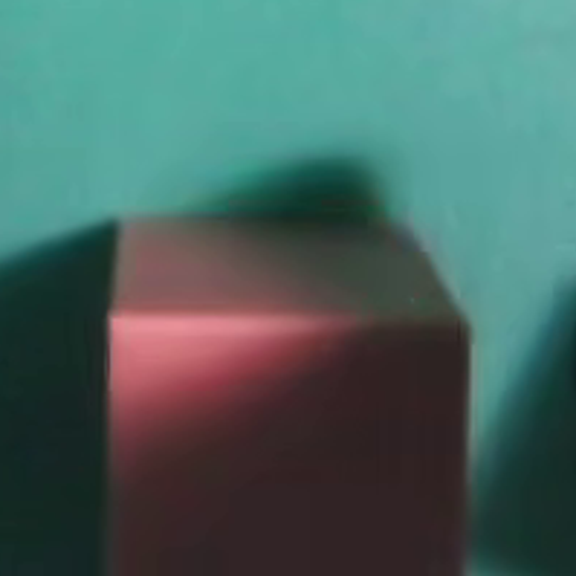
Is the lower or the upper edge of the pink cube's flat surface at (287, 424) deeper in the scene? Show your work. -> Normal (right, down, forward): (0.08, 0.31, -0.95)
Result: the lower edge
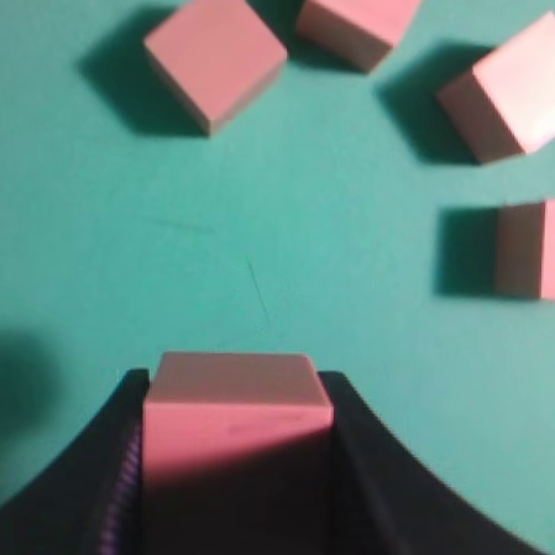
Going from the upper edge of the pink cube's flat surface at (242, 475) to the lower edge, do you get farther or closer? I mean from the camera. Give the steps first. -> Normal (right, down, forward): (0.09, 0.23, -0.97)
Result: farther
